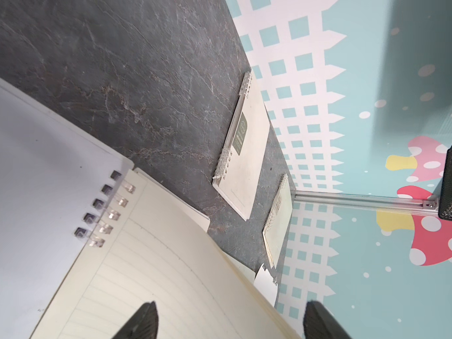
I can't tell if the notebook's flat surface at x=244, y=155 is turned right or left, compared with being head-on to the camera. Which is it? right
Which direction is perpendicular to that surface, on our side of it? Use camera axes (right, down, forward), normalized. (0.89, 0.07, -0.46)
